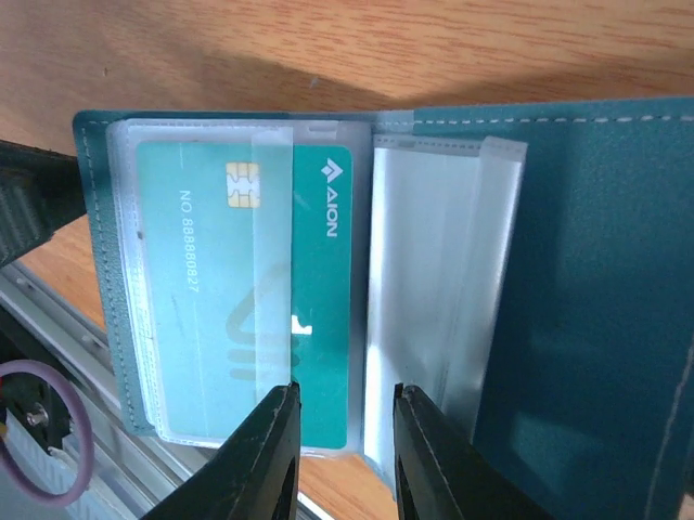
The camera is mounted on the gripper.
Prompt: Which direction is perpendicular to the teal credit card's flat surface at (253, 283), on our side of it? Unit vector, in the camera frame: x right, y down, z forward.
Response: (-0.19, 0.27, -0.94)

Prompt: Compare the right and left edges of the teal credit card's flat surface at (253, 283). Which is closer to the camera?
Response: Right

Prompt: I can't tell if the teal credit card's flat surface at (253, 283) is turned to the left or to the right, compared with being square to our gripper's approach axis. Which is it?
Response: Left

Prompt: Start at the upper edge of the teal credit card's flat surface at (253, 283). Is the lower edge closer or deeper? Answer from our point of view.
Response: Deeper

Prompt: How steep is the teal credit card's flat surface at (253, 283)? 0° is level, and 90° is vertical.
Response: 22 degrees

